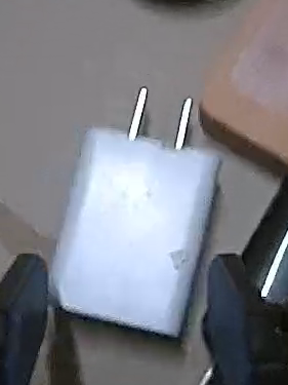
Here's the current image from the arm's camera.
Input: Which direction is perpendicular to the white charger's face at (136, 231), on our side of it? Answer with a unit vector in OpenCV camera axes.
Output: x=-0.04, y=-0.22, z=-0.98
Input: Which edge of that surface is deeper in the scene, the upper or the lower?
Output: Upper
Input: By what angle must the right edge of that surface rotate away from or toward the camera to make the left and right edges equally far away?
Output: Turn it 3° away from the camera
